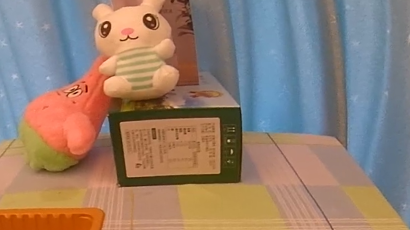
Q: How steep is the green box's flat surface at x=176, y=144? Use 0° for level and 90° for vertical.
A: 86°
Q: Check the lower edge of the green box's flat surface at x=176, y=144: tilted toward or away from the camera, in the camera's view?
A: Away
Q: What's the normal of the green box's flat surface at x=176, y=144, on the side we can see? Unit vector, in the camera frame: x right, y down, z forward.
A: (0.14, 0.27, -0.95)
